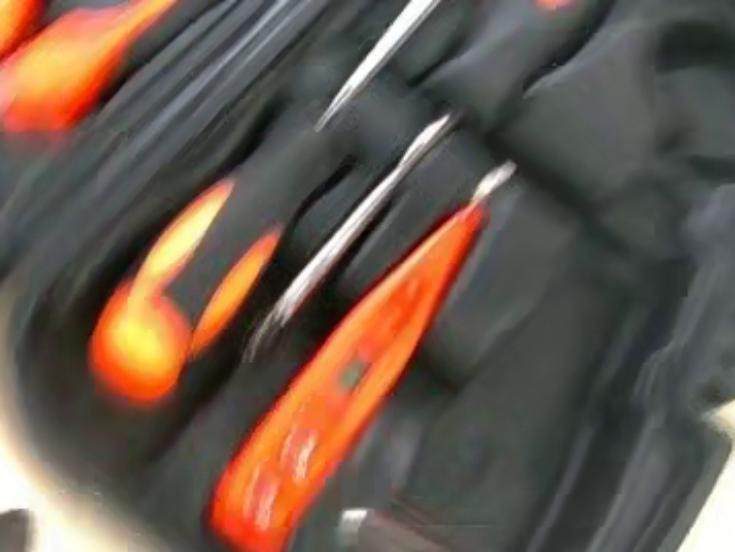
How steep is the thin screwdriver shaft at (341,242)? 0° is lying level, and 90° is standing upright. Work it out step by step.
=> Ends: upper (450,113); lower (244,356)
Axis, lower to upper (right, down, forward): (0.49, -0.61, 0.62)
Up: (0.44, -0.45, -0.77)
Result: 1 degree.
